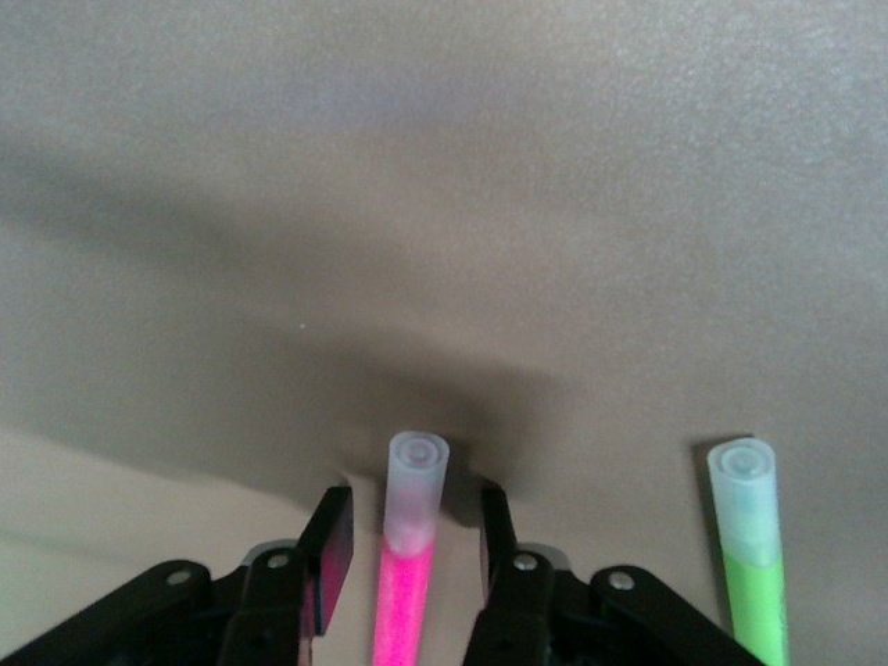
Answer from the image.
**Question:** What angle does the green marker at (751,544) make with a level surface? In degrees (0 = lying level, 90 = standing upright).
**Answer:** 2°

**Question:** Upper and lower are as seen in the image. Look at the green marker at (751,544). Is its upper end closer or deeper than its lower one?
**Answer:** closer

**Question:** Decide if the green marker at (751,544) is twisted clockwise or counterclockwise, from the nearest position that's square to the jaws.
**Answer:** CCW

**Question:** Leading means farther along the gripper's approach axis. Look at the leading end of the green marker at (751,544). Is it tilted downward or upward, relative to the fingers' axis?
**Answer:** down

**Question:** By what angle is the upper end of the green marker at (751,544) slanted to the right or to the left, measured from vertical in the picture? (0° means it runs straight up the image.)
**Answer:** left by 6°

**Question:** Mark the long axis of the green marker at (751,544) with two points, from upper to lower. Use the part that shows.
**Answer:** (740,439) and (765,664)

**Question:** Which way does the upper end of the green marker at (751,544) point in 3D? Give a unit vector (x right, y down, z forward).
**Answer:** x=-0.33, y=-0.84, z=-0.43

